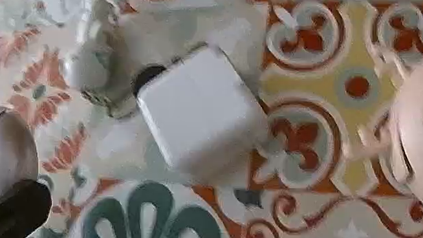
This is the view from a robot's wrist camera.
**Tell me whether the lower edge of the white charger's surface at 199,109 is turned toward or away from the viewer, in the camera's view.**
Toward.

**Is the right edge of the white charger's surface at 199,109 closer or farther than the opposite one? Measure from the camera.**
Closer.

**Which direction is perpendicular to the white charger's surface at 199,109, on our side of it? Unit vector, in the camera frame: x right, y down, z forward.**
[-0.32, -0.34, -0.88]

